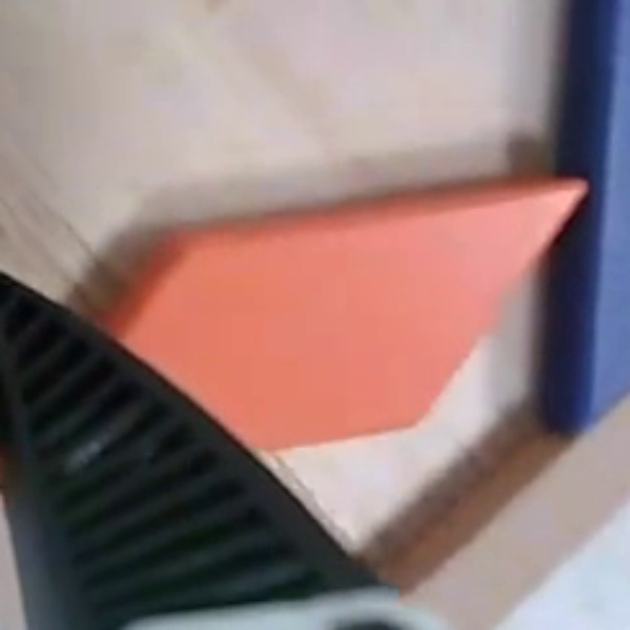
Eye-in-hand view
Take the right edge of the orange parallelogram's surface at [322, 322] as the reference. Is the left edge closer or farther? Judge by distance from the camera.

closer

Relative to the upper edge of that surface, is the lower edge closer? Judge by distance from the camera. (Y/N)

N

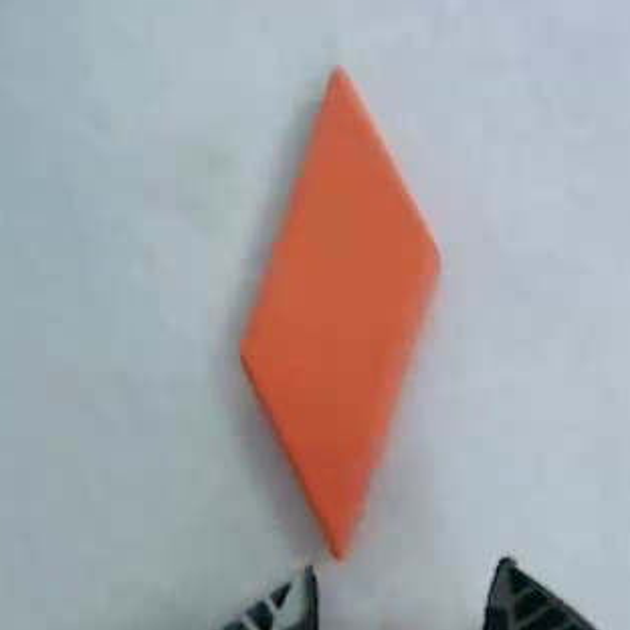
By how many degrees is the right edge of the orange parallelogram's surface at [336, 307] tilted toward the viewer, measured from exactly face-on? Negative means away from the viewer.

6

